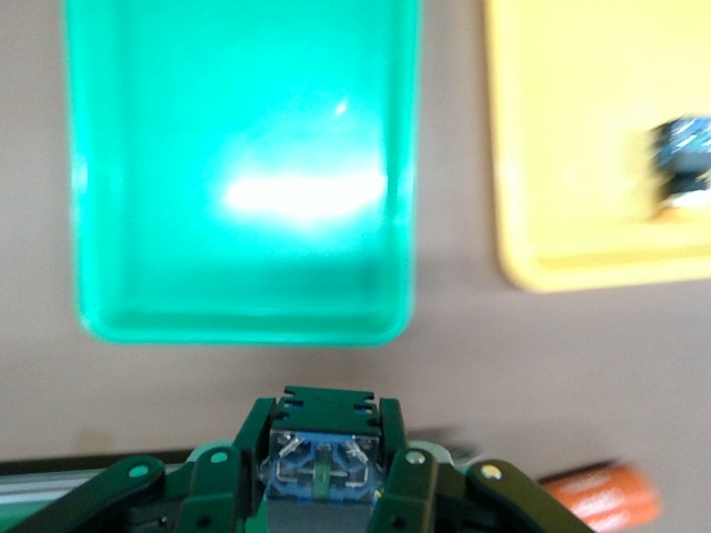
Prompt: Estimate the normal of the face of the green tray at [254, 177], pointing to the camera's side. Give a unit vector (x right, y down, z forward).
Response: x=0.04, y=0.09, z=-1.00

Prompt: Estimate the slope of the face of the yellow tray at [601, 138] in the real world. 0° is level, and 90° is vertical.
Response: 1 degree

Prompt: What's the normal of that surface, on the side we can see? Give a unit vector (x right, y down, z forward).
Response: x=0.04, y=0.09, z=-0.99

